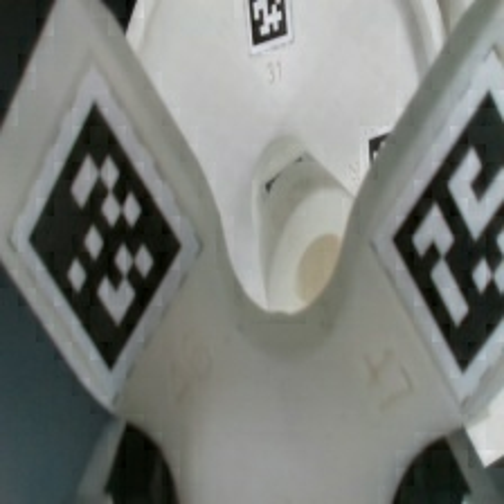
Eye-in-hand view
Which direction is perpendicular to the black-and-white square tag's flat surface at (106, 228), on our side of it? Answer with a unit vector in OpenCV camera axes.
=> [0.00, 0.33, -0.94]
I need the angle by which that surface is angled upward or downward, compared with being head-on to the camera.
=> 19° downward
